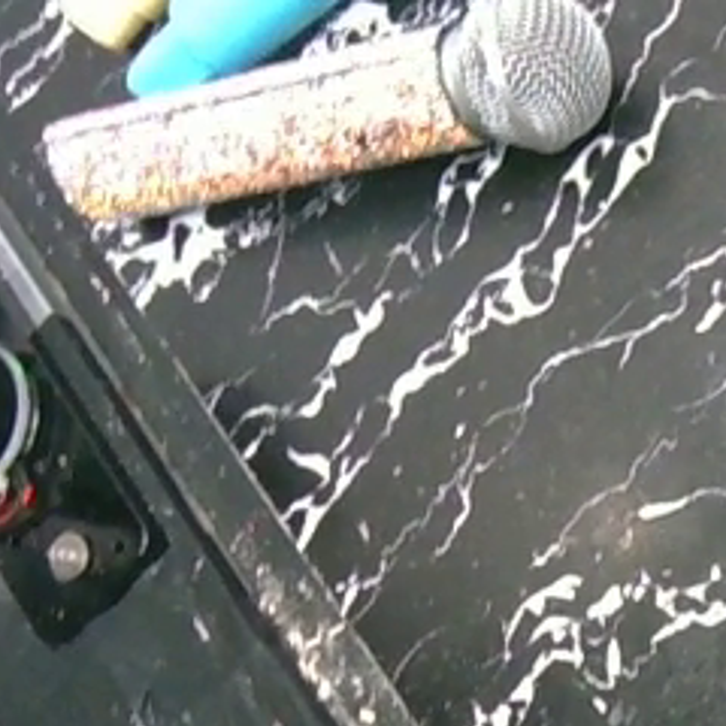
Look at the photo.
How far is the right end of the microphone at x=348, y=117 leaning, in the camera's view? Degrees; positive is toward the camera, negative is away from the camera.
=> 40
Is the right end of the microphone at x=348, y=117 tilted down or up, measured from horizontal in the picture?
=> up
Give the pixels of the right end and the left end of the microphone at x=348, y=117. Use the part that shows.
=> x=612, y=66 and x=52, y=173
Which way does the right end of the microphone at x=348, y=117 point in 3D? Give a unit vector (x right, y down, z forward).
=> [0.75, -0.13, -0.65]
